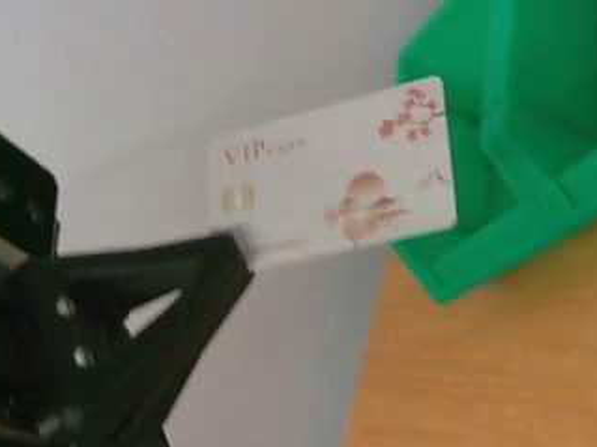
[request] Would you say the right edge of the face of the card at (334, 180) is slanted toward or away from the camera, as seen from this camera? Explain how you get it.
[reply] Normal (right, down, forward): [-0.35, -0.45, -0.82]
Result: Toward the camera
